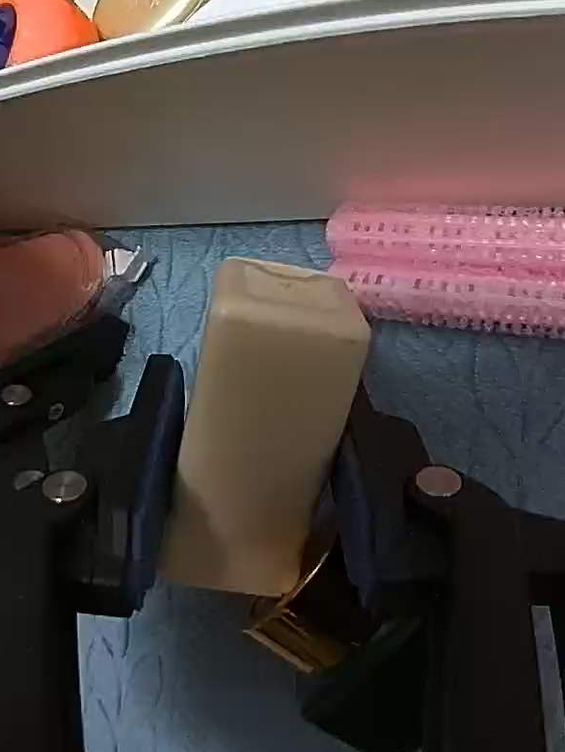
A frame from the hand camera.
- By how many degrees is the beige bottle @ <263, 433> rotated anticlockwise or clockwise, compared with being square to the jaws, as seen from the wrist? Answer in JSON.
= {"direction": "clockwise", "degrees": 10}
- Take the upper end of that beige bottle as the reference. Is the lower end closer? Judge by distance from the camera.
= No.
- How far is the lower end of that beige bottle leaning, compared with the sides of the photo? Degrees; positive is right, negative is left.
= -12
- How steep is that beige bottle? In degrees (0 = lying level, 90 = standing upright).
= 22 degrees.
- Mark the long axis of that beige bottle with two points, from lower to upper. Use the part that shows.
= <227, 597> and <296, 266>
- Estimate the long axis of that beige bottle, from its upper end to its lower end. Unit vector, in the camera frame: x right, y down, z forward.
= (-0.18, 0.92, 0.35)
